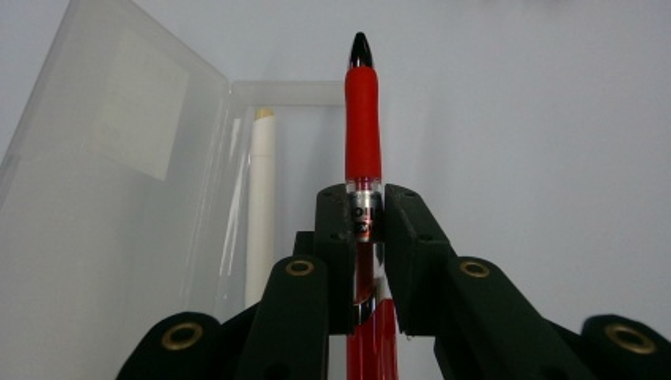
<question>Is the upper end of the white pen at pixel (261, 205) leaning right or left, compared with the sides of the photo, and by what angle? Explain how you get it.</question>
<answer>Ends: upper (265, 108); lower (258, 306)
Result: 2° right</answer>
